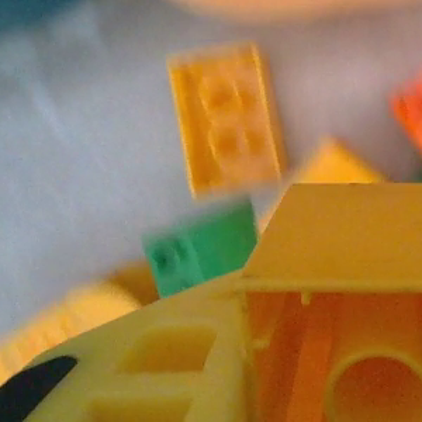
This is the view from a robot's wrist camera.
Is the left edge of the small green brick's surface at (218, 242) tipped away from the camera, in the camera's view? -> No
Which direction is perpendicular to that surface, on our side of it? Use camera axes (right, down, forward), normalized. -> x=0.49, y=-0.14, z=-0.86
